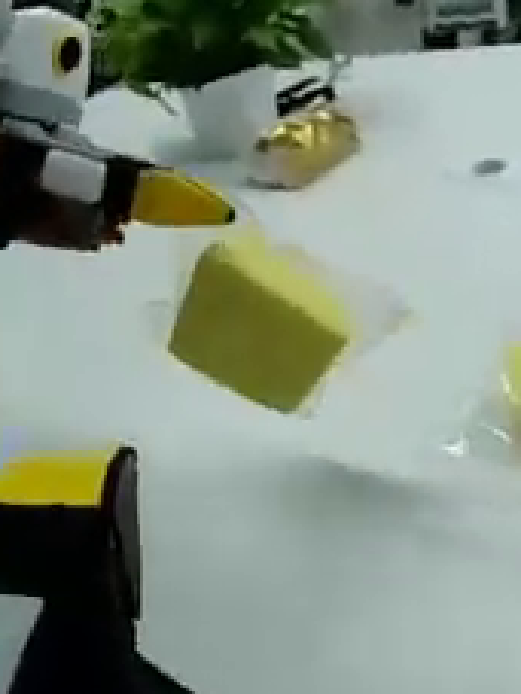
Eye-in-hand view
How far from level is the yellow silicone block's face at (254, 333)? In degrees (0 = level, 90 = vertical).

83°

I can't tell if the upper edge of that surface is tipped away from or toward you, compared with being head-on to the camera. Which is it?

toward

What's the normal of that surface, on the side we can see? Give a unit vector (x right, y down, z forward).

x=-0.29, y=0.52, z=-0.80

